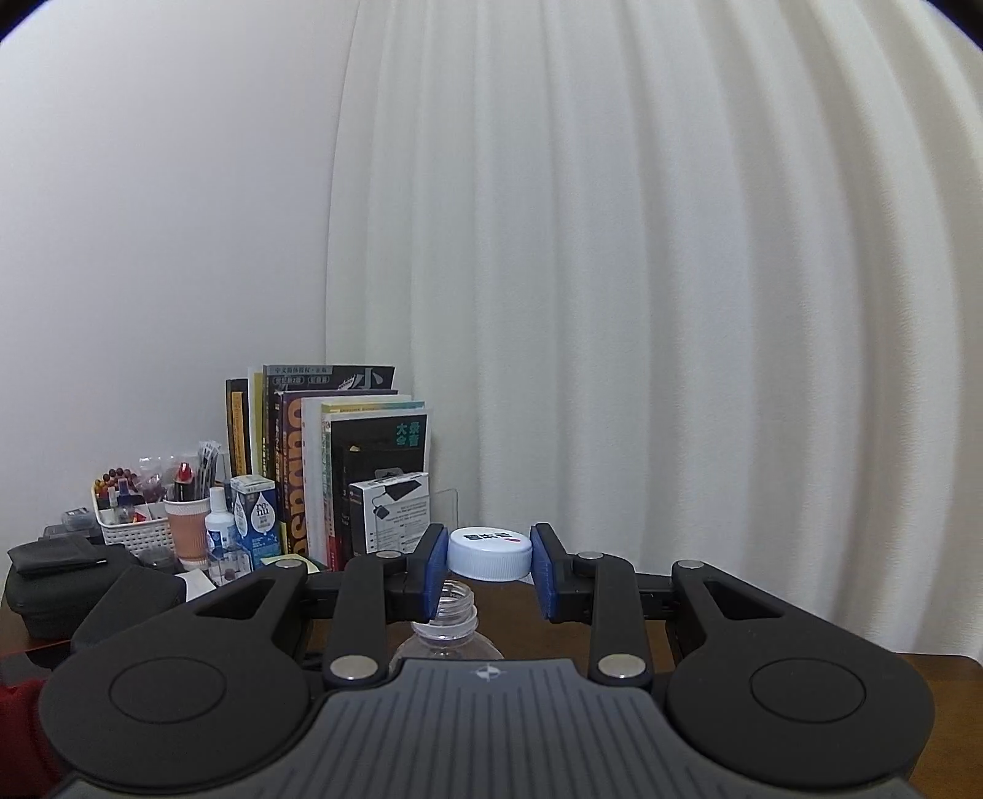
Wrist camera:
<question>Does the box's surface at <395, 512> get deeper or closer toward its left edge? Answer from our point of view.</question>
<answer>Closer</answer>
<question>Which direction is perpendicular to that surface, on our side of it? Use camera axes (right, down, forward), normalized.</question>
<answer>(0.75, 0.02, -0.66)</answer>
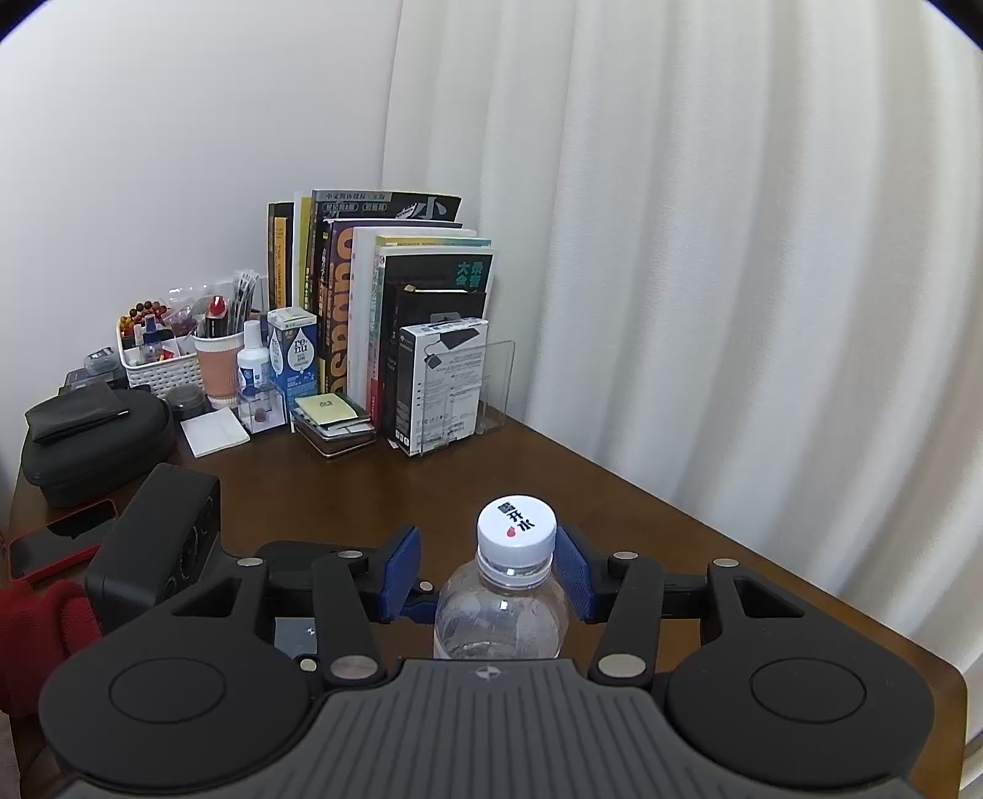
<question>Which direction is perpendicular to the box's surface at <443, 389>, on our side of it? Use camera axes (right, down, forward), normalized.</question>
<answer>(0.67, 0.38, -0.64)</answer>
